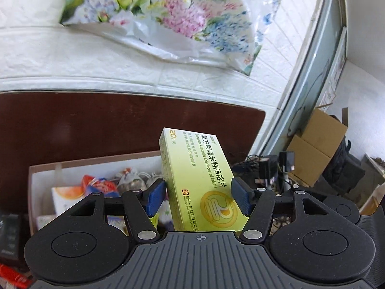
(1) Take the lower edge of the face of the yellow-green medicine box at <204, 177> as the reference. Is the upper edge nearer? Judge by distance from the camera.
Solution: no
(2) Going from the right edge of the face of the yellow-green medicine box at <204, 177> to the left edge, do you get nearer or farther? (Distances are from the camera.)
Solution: nearer
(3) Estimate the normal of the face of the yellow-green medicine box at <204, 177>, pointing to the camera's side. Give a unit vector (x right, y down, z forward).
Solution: [0.34, -0.57, -0.74]
